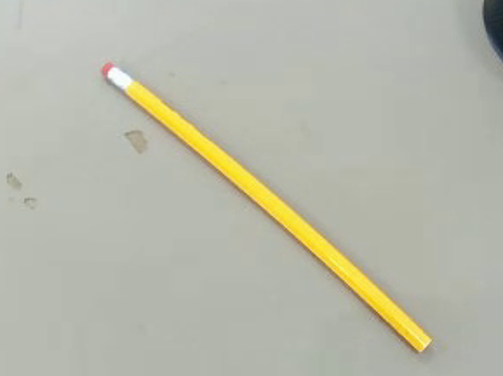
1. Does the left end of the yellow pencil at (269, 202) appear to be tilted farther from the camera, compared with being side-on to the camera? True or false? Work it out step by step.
Ends: left (103, 66); right (426, 348)
Axis, right to left (right, down, forward): [-0.72, -0.63, 0.29]
Result: True.
